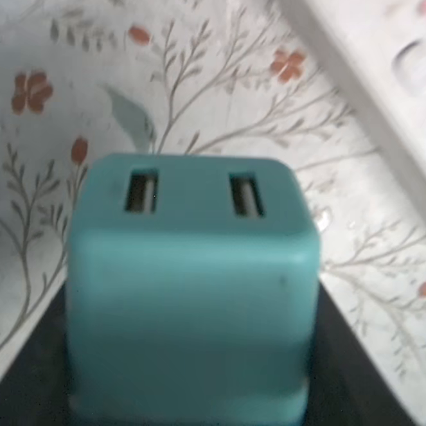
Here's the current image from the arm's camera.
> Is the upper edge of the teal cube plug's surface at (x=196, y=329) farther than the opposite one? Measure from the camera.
No
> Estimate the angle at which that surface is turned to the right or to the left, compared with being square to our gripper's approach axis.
To the left by 2°
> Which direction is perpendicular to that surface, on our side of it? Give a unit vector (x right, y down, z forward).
[0.03, 0.49, -0.87]
